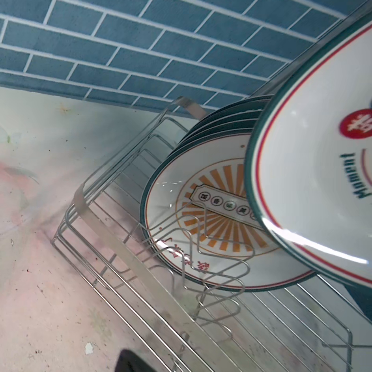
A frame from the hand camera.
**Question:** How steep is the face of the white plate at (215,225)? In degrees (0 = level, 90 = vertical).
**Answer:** 66 degrees

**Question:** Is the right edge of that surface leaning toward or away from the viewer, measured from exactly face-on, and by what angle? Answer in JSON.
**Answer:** {"direction": "away", "degrees": 10}

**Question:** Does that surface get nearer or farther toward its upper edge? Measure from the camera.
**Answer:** nearer

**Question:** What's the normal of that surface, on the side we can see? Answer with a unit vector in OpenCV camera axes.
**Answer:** [0.10, 0.24, -0.97]

